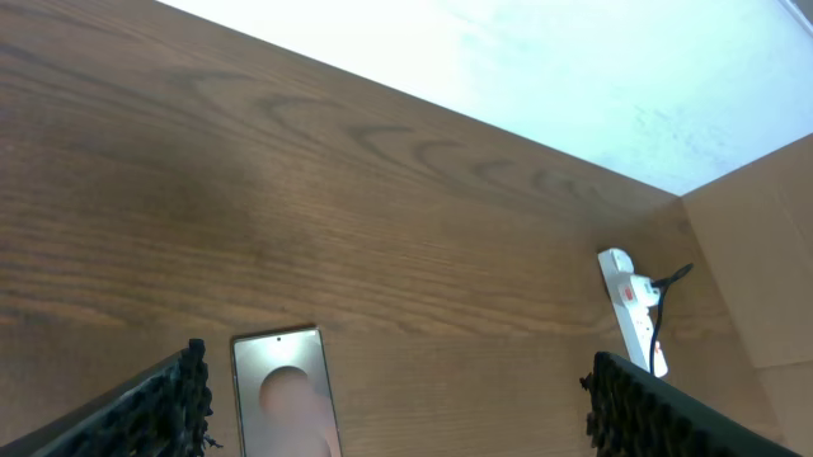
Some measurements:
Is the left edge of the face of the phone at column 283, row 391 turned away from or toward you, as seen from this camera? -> toward
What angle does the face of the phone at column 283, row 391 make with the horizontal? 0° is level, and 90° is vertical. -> 4 degrees
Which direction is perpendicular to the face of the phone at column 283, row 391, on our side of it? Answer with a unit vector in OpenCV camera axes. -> [0.49, -0.37, -0.79]
